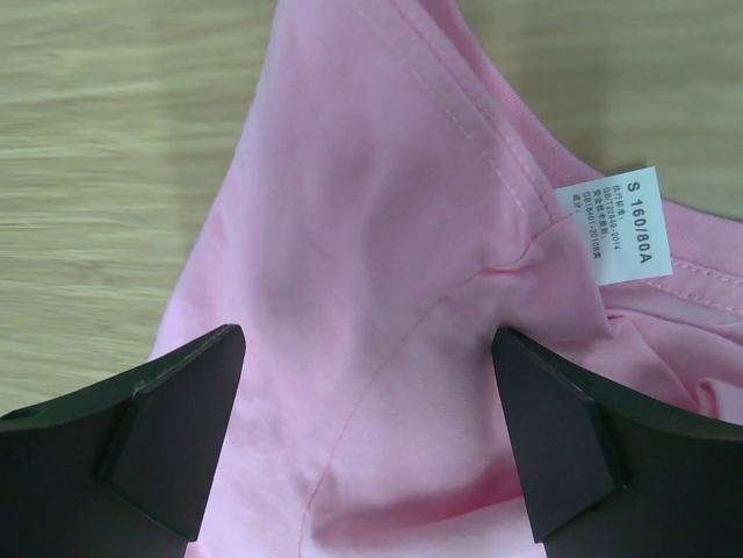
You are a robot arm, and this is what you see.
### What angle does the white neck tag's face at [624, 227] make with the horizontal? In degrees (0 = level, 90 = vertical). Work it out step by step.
Normal (right, down, forward): [-0.25, 0.12, -0.96]
Up: [-0.32, 0.26, -0.91]
Result: 10°

